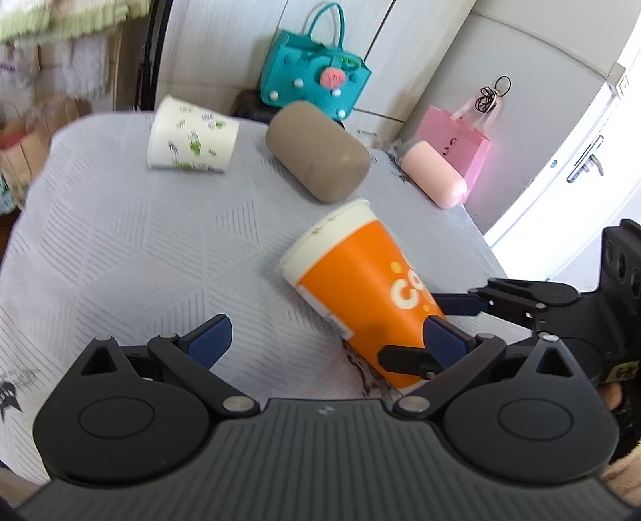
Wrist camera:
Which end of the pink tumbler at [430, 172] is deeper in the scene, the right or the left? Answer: left
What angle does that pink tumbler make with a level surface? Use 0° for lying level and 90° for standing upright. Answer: 1 degree
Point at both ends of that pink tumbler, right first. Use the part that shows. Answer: [460, 203] and [399, 143]
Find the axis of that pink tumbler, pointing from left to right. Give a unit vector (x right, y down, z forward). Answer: x=0.60, y=0.75, z=-0.27
